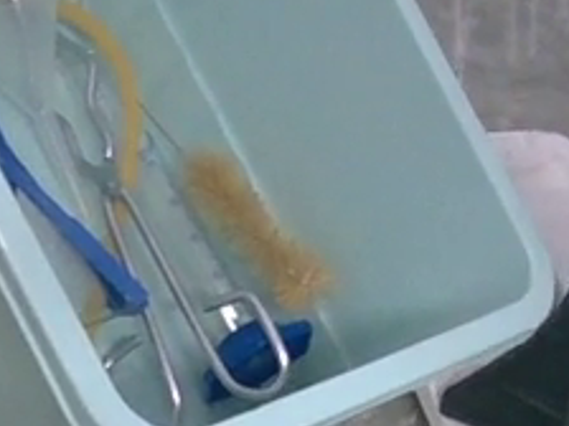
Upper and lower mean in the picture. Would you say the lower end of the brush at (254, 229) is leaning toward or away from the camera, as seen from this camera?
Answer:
toward the camera
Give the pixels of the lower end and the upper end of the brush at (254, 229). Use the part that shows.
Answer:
(317, 302) and (189, 155)
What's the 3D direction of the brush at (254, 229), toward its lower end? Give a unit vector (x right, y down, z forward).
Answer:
(0.60, 0.64, -0.48)
